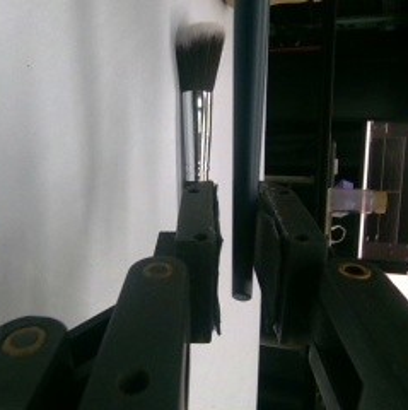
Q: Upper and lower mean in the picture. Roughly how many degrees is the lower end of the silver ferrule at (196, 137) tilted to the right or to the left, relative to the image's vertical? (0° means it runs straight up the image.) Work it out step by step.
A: Ends: lower (194, 182); upper (197, 91)
Result: left by 2°
